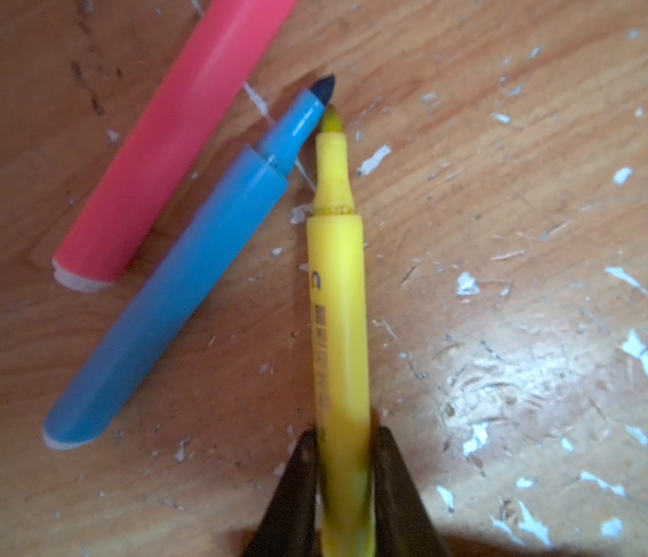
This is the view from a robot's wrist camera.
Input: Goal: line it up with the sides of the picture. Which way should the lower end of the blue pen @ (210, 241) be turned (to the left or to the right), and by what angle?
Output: turn it right by 37 degrees
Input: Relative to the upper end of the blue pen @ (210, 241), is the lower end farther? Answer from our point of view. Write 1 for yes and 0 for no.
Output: 1
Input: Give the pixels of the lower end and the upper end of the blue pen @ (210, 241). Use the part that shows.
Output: (53, 448) and (334, 77)
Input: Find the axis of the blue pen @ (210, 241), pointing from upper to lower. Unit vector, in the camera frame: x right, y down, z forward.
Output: [-0.65, 0.75, 0.15]
